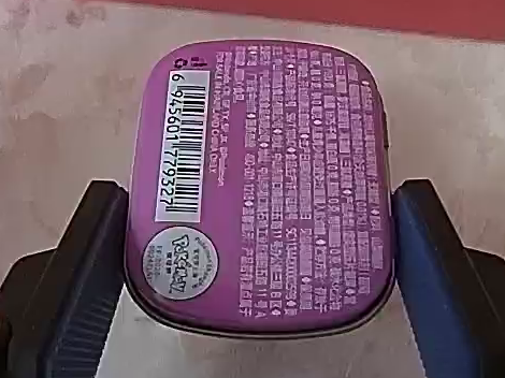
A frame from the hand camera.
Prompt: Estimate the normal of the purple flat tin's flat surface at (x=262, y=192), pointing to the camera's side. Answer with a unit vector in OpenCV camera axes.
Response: (0.02, -0.39, -0.92)

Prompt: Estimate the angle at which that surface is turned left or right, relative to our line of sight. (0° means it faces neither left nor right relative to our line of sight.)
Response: 2 degrees right

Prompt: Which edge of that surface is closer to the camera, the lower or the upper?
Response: Lower

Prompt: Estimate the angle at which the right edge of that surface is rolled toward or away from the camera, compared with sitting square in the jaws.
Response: 2 degrees away

